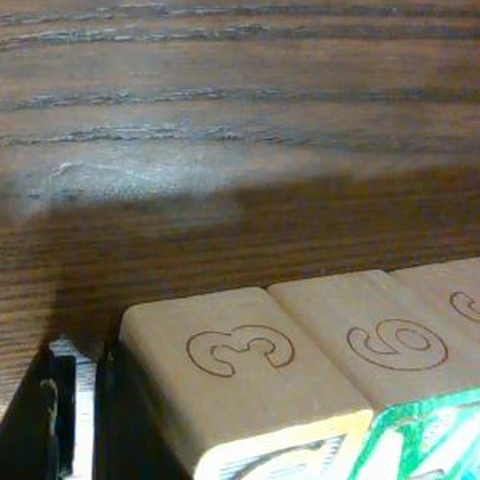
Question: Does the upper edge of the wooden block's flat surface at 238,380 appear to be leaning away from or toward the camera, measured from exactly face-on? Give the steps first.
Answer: Normal (right, down, forward): (0.21, -0.81, -0.55)
Result: Away

